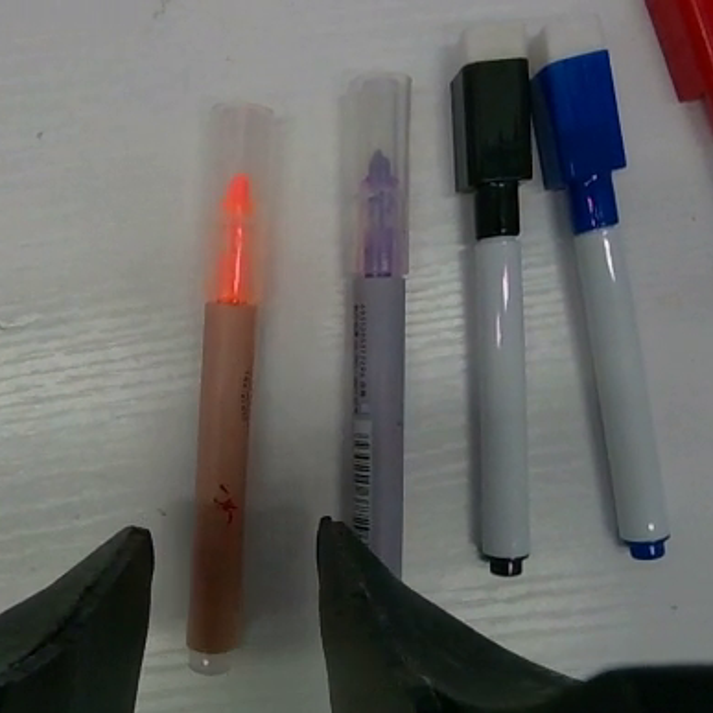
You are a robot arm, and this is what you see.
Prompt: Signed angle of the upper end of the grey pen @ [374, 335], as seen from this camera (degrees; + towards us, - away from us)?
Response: -5

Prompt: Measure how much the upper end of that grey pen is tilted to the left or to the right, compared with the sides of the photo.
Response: 0 deg

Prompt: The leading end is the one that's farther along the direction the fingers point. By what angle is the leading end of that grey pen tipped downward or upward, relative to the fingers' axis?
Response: 45 deg upward

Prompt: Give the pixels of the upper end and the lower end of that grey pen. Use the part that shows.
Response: [375, 74] and [371, 574]

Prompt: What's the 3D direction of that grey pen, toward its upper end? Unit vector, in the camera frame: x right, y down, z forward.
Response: [0.00, -1.00, 0.04]

